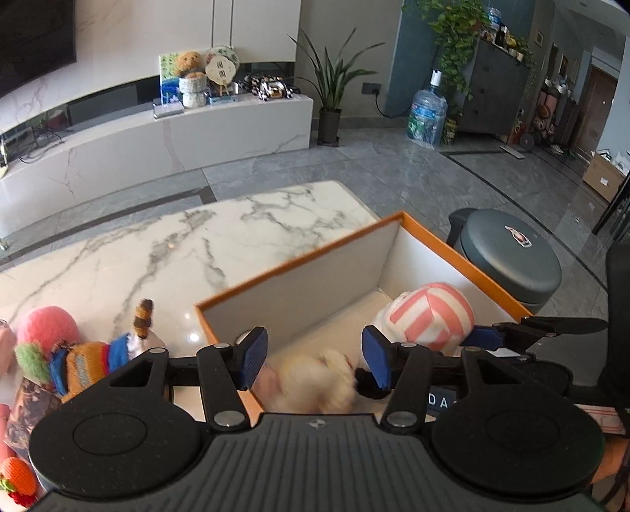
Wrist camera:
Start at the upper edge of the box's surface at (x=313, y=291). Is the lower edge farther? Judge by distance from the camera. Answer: yes
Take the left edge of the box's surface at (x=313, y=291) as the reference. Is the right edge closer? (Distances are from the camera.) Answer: no
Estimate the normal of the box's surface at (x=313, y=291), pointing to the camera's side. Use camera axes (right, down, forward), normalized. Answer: (0.61, 0.58, -0.54)
